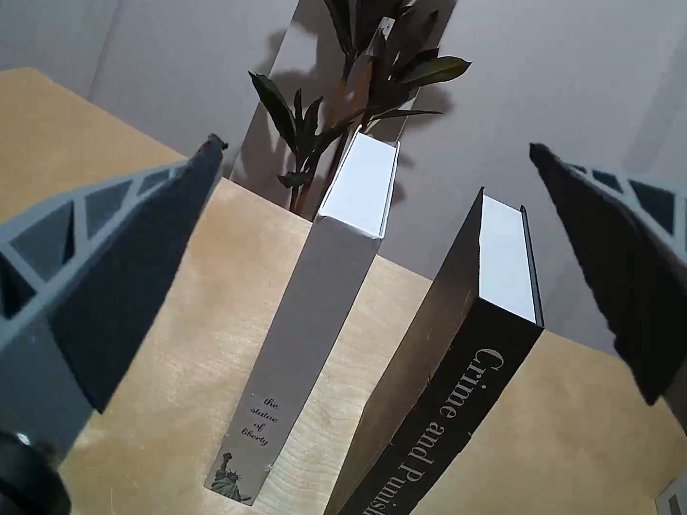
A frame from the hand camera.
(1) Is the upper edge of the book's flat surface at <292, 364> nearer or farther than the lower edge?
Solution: nearer
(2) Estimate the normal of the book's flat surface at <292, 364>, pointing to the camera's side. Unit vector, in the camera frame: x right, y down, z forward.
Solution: [-0.16, 0.53, -0.83]
